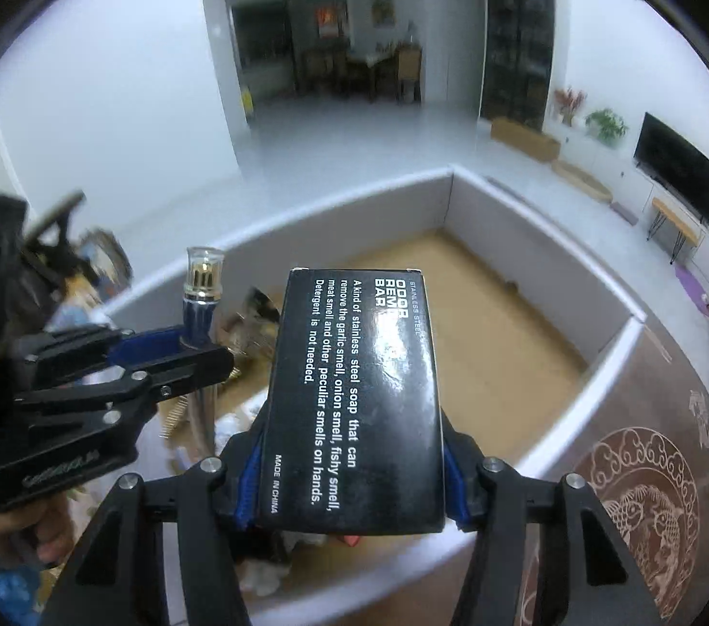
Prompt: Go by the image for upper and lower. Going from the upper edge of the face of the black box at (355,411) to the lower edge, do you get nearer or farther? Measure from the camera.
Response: Nearer.

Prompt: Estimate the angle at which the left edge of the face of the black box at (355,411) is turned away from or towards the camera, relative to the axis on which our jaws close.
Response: Away from the camera by 1 degree.

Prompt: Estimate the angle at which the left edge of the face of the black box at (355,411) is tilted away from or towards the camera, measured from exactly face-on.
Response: 0 degrees.

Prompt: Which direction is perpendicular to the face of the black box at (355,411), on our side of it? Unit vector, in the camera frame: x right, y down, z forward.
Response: x=0.00, y=-0.57, z=-0.82

